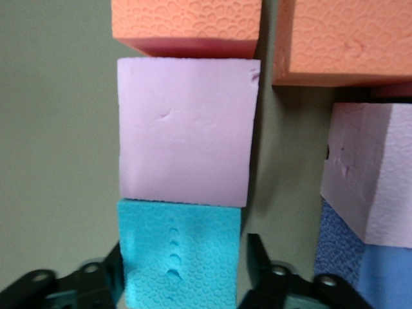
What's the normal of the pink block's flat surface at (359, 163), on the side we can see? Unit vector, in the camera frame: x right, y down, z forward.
[-0.99, -0.07, 0.08]
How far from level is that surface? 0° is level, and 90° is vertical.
89°
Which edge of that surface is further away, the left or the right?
left
